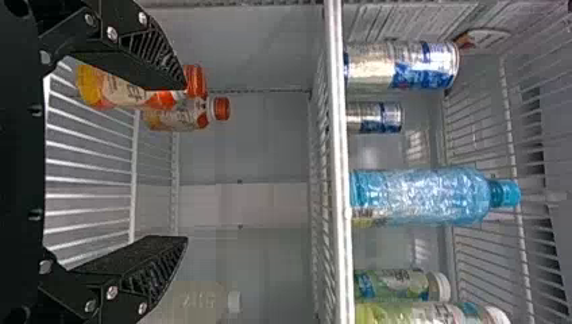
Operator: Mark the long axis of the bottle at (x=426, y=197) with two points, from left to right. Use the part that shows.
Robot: (x=350, y=198) and (x=520, y=196)
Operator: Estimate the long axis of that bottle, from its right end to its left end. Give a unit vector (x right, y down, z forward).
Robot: [-1.00, 0.01, 0.01]
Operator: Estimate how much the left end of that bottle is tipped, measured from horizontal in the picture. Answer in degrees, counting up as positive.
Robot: -1
